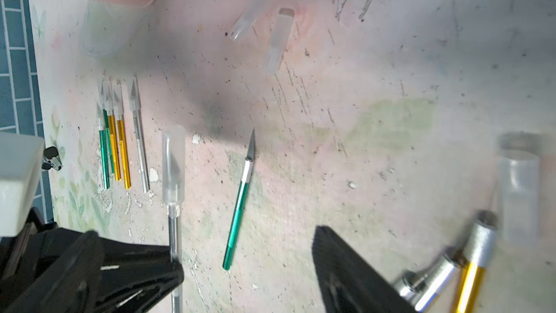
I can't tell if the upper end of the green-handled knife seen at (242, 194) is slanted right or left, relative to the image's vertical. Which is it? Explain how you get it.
Ends: upper (256, 129); lower (226, 269)
Result: Right.
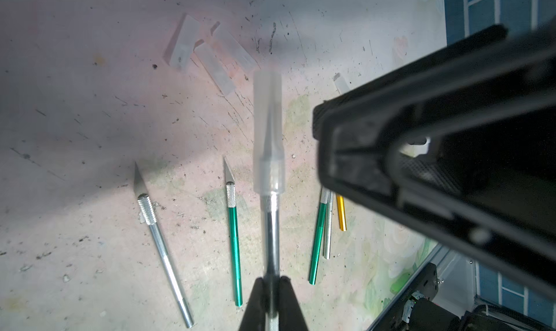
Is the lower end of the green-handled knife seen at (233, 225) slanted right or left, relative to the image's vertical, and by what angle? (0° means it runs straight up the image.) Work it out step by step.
Ends: lower (239, 306); upper (228, 157)
Result: 4 degrees right.
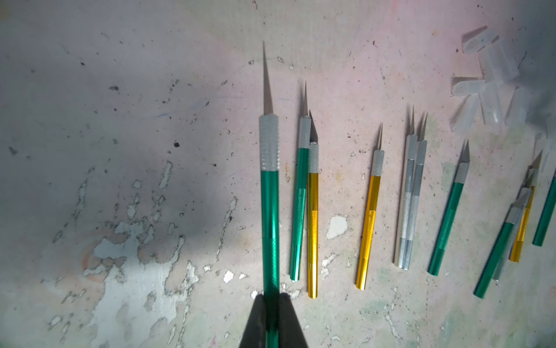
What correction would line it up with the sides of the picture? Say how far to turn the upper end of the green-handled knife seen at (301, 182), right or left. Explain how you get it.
Ends: upper (308, 83); lower (294, 281)
Result: Turn it 4 degrees left.
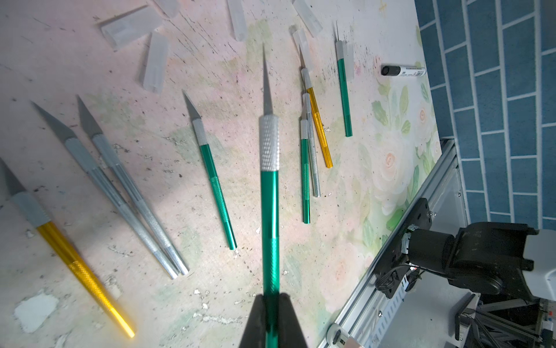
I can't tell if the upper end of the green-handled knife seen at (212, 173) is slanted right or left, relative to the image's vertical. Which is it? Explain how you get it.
Ends: upper (187, 89); lower (234, 249)
Result: Left.
